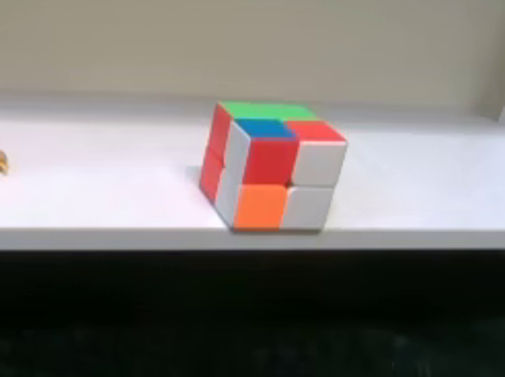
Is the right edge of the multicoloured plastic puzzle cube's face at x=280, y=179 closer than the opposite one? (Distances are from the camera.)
No

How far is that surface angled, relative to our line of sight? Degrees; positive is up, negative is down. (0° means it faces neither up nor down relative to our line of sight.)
-26

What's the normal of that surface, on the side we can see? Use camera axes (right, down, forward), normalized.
[0.32, 0.42, -0.85]

